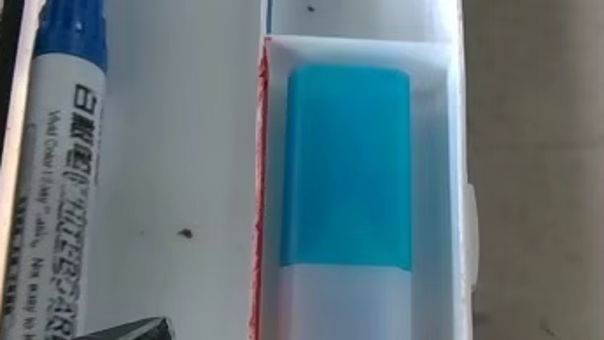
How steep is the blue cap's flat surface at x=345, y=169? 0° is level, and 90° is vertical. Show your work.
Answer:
Normal (right, down, forward): [-0.05, -0.44, -0.90]
Up: [0.01, -0.43, -0.90]
Result: 3°
